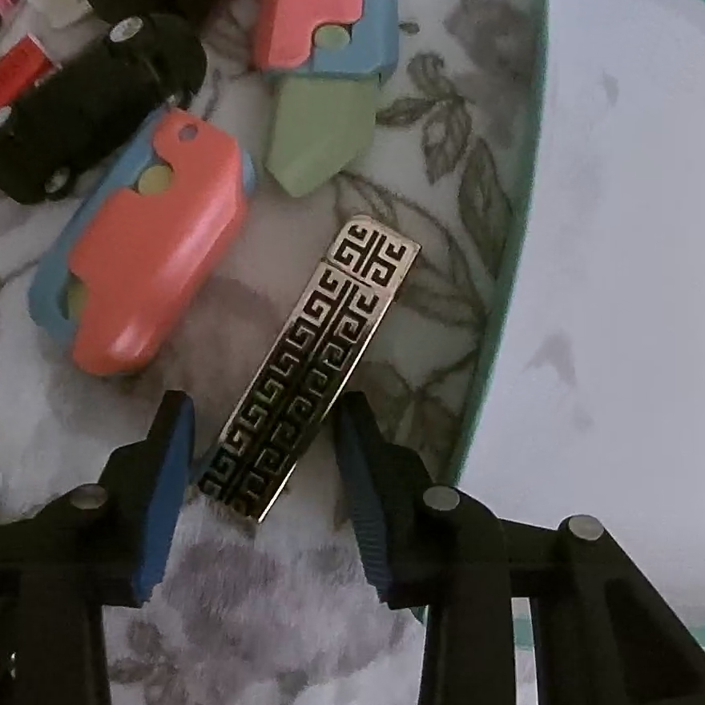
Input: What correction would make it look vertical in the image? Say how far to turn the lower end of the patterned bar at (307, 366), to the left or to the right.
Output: Turn it 30 degrees right
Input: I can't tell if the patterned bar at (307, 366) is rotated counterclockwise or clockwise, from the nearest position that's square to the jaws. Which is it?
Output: CW
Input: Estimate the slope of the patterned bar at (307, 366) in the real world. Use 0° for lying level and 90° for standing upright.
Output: 0 degrees
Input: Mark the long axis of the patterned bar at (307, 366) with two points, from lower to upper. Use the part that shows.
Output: (222, 504) and (386, 225)
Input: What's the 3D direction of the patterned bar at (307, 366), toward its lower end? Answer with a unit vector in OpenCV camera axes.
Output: x=-0.49, y=0.87, z=-0.07
